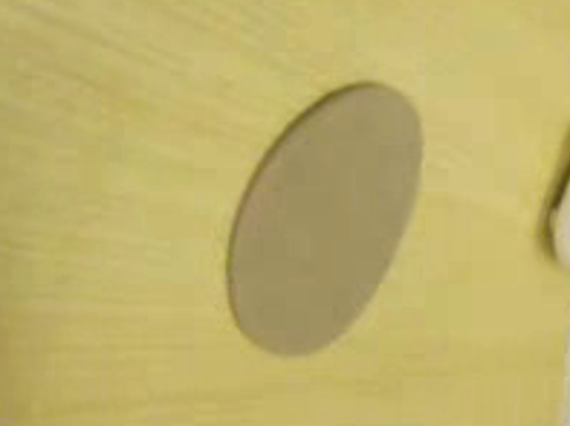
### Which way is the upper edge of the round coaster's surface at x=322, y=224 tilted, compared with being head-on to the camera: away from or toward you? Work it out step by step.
Normal (right, down, forward): [0.71, 0.27, -0.65]
Result: toward

